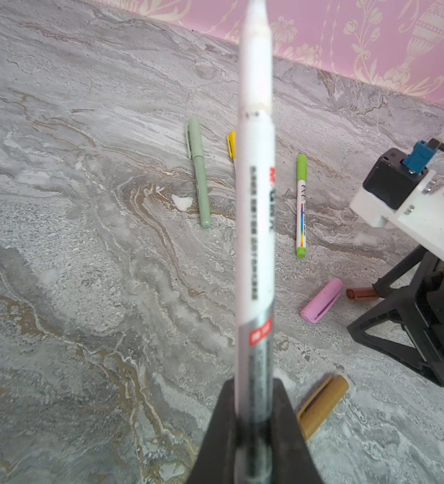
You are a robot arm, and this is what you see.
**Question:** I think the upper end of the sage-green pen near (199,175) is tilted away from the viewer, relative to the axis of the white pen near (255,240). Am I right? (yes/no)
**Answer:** Yes

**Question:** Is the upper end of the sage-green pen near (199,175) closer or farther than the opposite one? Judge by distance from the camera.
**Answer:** Farther

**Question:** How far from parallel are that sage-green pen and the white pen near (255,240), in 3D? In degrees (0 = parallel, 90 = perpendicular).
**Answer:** 34°

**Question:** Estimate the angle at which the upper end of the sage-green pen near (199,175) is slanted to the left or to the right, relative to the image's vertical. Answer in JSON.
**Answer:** {"direction": "left", "degrees": 9}

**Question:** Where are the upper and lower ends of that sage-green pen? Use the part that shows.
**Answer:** (191,118) and (207,227)

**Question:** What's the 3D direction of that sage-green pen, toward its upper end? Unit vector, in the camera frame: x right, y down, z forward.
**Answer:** (-0.16, -0.88, 0.44)

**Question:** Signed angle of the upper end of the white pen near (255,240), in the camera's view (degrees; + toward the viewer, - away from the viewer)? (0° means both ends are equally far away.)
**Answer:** 11

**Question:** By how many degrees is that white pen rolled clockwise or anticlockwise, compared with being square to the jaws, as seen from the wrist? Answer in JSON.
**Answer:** {"direction": "clockwise", "degrees": 1}

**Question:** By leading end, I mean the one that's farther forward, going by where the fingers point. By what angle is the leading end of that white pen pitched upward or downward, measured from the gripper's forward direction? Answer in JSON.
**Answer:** {"direction": "up", "degrees": 69}

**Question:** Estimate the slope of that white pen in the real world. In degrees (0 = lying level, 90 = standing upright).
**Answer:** 35°

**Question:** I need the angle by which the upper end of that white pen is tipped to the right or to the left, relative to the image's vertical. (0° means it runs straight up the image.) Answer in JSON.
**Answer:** {"direction": "right", "degrees": 1}

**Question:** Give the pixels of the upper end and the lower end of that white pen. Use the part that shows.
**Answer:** (258,0) and (253,483)

